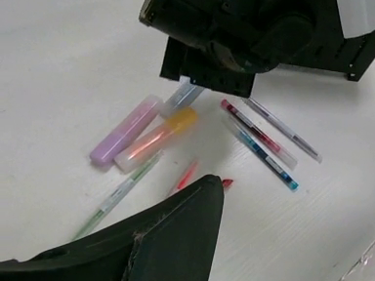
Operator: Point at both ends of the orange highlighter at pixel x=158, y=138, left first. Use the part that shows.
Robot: x=119, y=167 and x=195, y=111
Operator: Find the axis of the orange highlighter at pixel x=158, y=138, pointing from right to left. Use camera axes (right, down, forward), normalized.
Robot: x=-0.76, y=0.61, z=-0.23
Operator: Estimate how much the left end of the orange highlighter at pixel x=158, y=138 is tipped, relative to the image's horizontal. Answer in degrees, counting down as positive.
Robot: 36
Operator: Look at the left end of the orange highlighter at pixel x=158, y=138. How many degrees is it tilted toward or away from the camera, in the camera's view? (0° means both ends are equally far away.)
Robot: toward by 11°
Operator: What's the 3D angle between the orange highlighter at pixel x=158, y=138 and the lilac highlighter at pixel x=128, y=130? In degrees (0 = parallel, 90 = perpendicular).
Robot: 19°
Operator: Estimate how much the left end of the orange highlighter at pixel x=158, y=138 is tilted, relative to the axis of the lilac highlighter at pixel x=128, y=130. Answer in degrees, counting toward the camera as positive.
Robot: -15
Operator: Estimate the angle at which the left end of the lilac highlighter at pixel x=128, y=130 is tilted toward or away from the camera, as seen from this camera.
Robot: toward by 25°
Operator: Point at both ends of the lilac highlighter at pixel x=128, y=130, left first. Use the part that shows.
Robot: x=94, y=164 and x=160, y=98
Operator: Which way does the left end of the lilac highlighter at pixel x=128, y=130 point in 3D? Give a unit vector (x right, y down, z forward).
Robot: x=-0.55, y=0.69, z=-0.47
